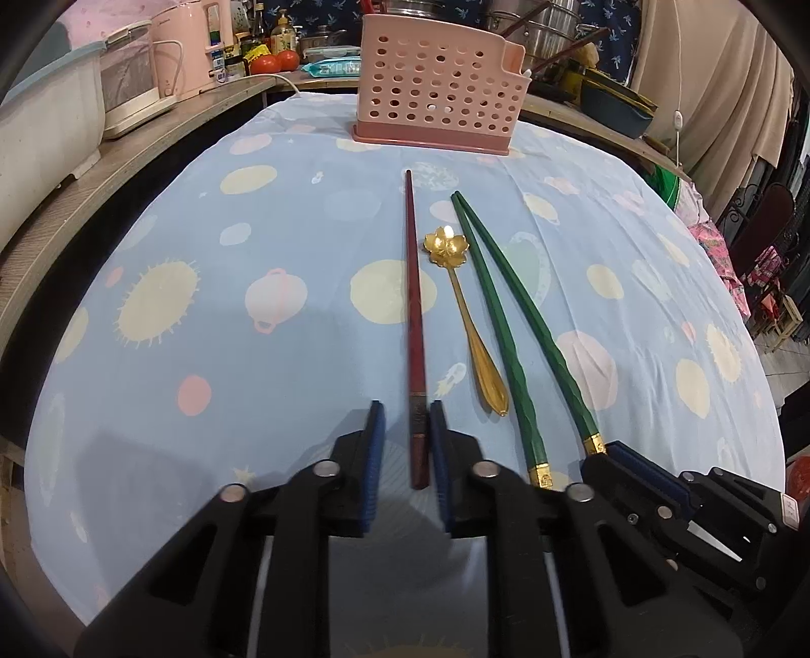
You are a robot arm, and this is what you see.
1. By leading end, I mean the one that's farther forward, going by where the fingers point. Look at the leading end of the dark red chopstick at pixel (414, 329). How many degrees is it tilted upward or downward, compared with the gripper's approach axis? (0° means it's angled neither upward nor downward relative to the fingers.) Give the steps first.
Ends: upper (408, 170); lower (419, 489)
Axis, lower to upper (right, down, forward): (-0.01, -0.82, 0.58)
Fingers: (-0.01, -0.27, 0.96)
Result: 39° up.
